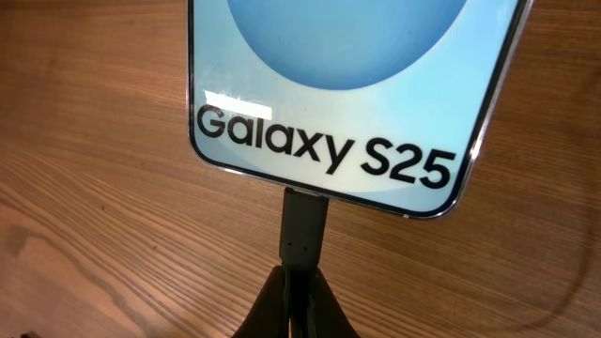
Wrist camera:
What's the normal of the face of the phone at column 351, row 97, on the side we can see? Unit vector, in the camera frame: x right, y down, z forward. (-0.26, 0.28, -0.93)
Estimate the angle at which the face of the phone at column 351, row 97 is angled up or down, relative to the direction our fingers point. 8 degrees up
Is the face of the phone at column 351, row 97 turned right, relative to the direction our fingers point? Nope
